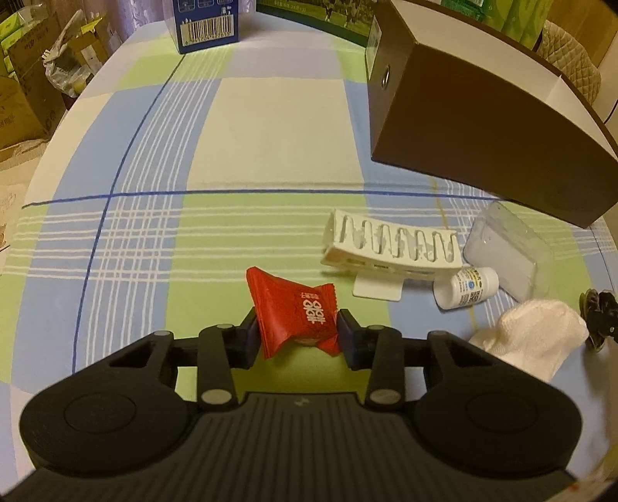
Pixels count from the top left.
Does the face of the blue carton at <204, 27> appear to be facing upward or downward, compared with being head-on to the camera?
down
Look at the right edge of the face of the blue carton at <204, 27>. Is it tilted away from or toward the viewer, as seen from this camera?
away
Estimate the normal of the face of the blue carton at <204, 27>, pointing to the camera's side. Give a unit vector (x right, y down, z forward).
x=0.47, y=0.81, z=-0.34
